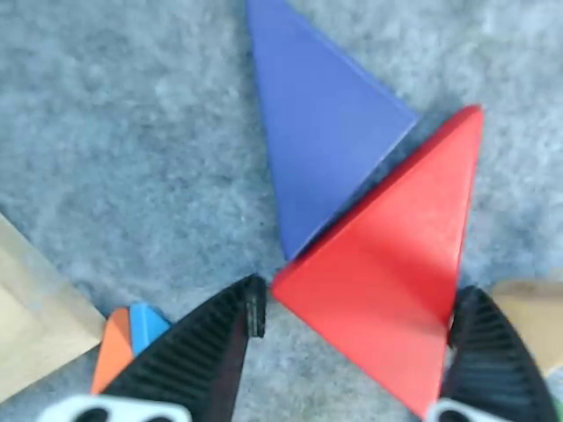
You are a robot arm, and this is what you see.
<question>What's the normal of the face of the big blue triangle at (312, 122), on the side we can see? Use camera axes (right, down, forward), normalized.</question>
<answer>[-0.08, 0.37, -0.93]</answer>
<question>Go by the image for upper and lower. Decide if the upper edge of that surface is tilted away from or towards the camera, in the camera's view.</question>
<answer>Towards.</answer>
